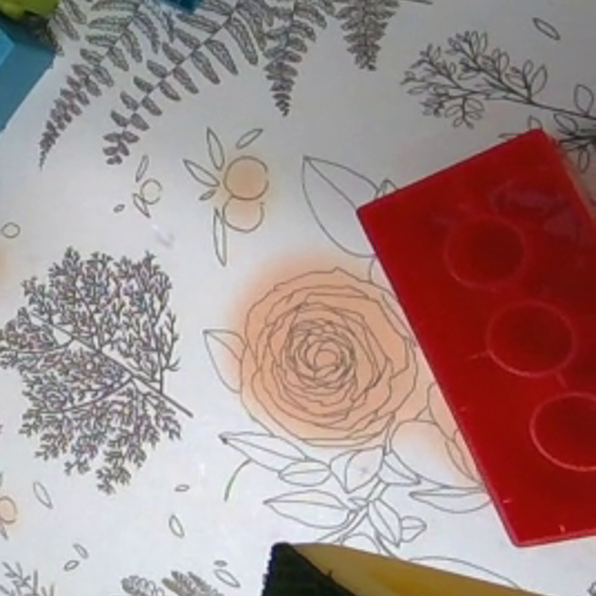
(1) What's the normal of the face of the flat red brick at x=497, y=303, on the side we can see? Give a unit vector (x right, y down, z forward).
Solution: x=-0.30, y=0.03, z=-0.95
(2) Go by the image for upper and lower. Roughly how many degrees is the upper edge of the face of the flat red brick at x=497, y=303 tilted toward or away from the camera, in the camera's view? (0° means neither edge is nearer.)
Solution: 2° toward
